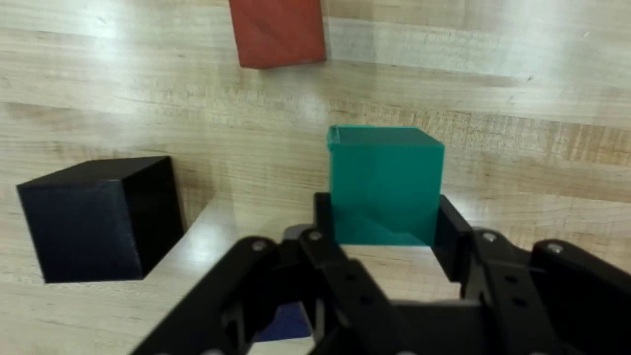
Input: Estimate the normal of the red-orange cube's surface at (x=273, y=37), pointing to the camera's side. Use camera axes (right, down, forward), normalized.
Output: x=-0.07, y=0.52, z=-0.85
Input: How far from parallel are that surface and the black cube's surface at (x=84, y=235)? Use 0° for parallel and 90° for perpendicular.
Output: 17 deg
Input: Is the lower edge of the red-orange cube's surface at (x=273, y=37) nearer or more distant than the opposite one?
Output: more distant
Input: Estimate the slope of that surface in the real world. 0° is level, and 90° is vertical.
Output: 16 deg
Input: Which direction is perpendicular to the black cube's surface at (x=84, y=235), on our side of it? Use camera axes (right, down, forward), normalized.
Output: x=-0.03, y=0.24, z=-0.97
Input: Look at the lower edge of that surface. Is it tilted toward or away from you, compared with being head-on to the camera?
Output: away
